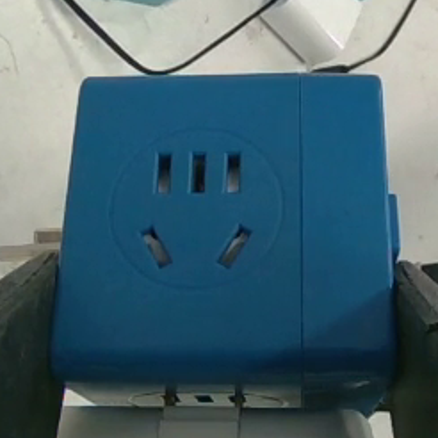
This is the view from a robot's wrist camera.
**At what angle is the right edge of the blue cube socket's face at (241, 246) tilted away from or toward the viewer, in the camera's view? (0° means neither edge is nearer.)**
toward the viewer by 4°

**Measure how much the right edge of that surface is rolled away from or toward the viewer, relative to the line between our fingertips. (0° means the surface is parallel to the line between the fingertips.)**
toward the viewer by 2°

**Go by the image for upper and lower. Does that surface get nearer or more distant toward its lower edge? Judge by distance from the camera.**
nearer

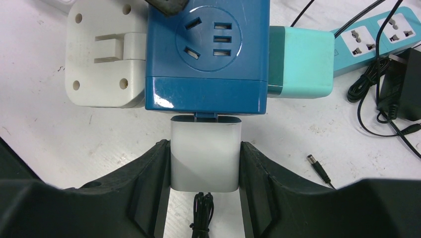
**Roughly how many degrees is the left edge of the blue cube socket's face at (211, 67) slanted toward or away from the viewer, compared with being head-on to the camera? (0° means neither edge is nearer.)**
0°

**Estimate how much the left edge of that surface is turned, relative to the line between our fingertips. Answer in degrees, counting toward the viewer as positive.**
-1

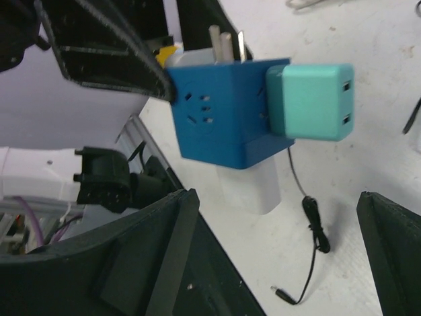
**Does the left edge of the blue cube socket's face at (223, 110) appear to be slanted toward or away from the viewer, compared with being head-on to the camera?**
away from the viewer

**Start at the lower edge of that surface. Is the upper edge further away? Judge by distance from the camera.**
no

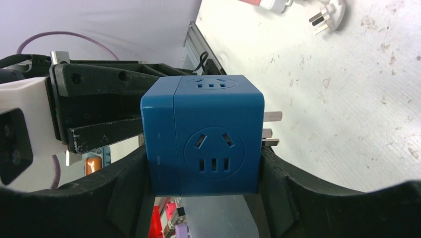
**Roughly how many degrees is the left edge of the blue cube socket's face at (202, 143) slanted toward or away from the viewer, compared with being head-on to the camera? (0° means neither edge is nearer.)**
toward the viewer by 1°

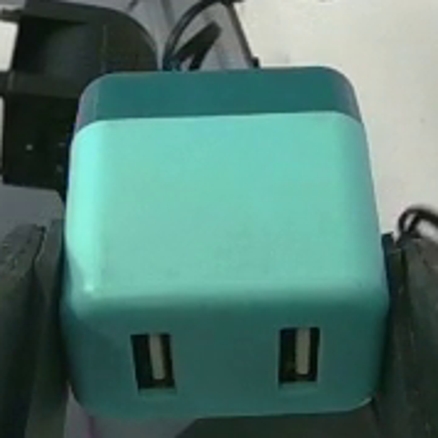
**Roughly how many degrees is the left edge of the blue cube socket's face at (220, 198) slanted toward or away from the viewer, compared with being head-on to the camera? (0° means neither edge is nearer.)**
away from the viewer by 5°

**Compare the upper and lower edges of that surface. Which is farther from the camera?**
the upper edge

